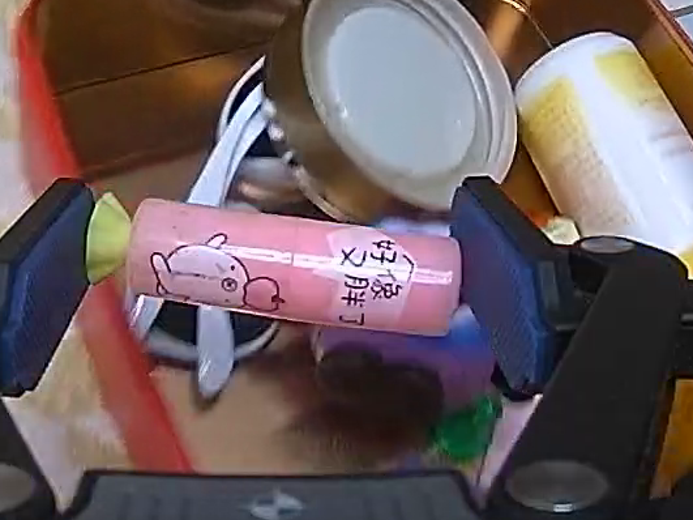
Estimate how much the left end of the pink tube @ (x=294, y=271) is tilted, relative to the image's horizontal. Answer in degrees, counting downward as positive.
-8
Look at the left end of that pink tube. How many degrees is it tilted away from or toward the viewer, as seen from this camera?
Away from the viewer by 3°.
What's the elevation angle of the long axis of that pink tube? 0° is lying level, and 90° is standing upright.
11°.
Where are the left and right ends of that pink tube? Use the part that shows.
(x=129, y=244) and (x=459, y=292)
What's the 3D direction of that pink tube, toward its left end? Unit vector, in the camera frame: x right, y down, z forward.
(-0.99, -0.14, 0.01)
